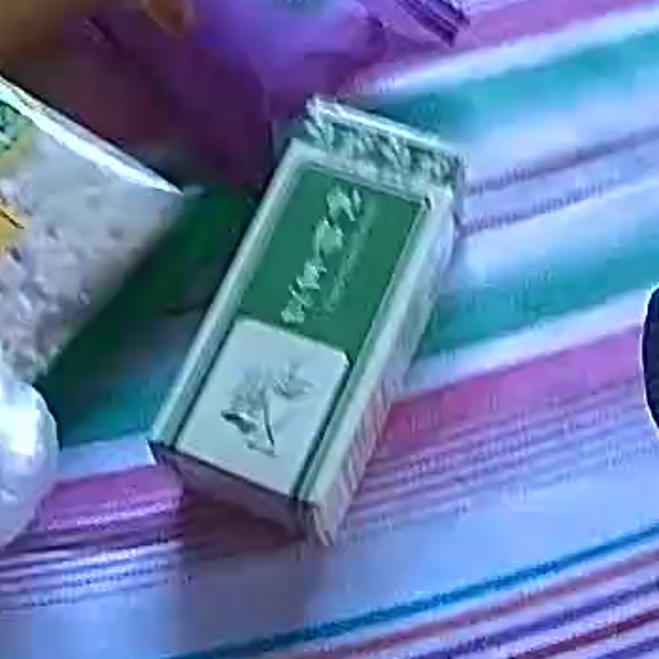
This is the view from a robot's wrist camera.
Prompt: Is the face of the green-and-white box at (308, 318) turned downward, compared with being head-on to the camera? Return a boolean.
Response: false

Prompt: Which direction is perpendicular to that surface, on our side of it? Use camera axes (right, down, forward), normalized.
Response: x=-0.08, y=-0.37, z=-0.93

